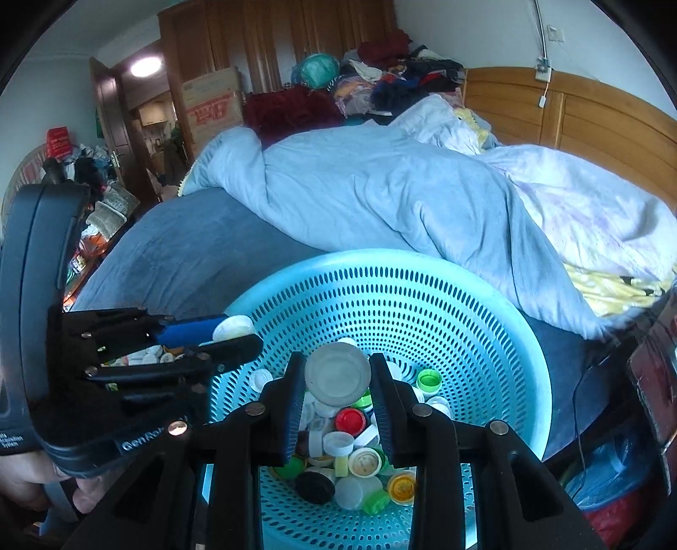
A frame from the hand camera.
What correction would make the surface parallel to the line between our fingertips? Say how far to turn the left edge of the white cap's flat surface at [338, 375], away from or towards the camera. turn it towards the camera by 6 degrees
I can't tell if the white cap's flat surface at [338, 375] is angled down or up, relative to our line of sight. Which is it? up
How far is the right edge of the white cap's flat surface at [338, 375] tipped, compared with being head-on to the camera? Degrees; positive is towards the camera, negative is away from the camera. 5
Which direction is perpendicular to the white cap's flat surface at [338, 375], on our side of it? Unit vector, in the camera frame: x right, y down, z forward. [-0.09, -0.50, -0.86]
